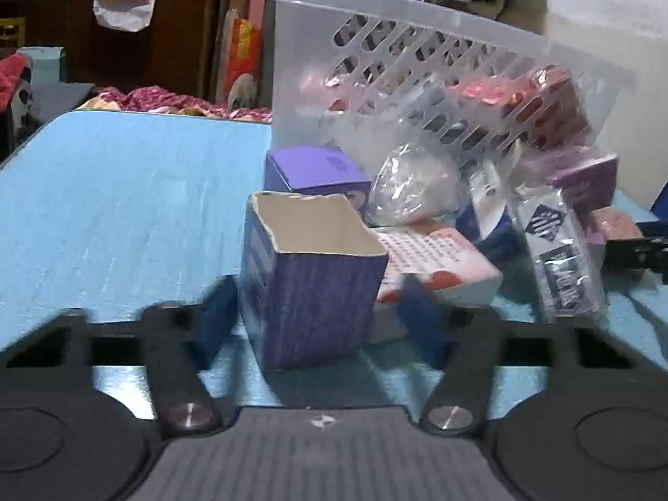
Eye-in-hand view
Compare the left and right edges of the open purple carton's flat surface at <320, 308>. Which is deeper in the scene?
Right.

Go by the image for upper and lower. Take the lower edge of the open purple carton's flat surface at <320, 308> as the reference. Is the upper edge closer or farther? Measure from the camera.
Closer.

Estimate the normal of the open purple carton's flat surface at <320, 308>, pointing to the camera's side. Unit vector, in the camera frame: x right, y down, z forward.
(0.28, 0.63, -0.73)

